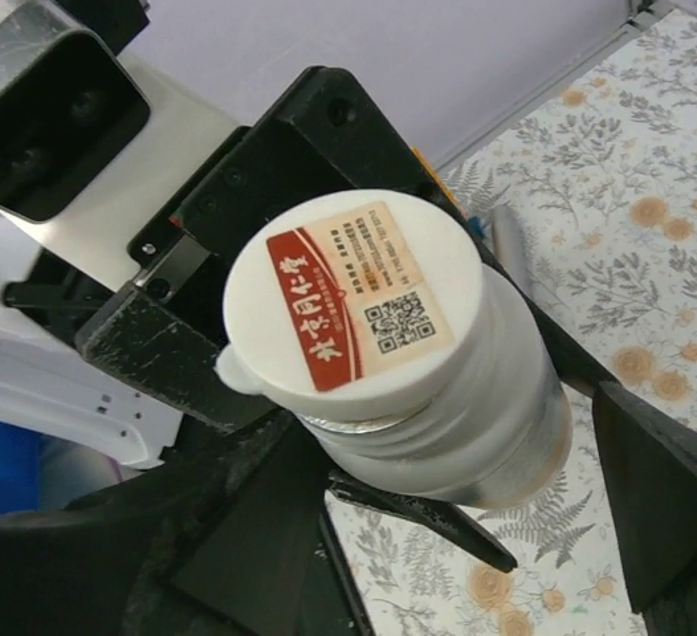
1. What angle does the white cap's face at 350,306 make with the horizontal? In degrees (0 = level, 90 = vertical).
21 deg.
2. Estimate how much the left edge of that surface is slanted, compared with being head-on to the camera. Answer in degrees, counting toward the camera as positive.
-11
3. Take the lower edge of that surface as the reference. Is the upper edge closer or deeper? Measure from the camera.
Deeper.
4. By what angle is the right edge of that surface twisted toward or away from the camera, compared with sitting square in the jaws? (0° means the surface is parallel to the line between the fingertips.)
1 deg away.
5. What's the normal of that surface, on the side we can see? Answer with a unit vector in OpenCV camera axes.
[-0.17, -0.48, -0.86]
